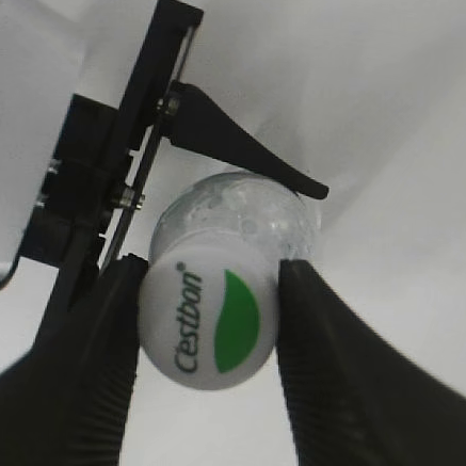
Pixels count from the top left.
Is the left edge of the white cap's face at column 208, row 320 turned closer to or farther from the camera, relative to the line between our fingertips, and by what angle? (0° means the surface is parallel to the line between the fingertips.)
5 degrees farther

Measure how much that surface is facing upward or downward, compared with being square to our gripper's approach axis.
19 degrees up

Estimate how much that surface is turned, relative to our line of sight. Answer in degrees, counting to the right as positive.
-5

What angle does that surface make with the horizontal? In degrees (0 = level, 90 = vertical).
9 degrees

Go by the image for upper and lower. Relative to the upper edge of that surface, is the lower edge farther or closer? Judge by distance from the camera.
Farther

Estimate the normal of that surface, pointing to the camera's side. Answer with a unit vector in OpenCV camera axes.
x=-0.03, y=0.17, z=-0.98

